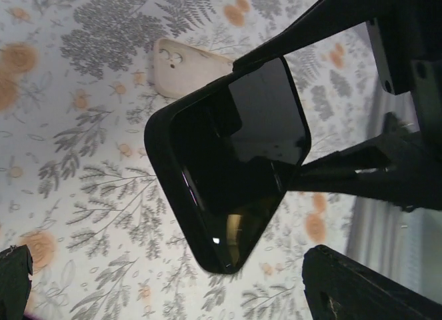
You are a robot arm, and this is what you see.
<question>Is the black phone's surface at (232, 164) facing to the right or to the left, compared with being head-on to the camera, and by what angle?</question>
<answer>57° to the right</answer>
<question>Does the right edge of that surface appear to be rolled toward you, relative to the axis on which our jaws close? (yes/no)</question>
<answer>no</answer>
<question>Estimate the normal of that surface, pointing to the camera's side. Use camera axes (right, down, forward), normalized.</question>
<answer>x=0.80, y=-0.22, z=-0.56</answer>
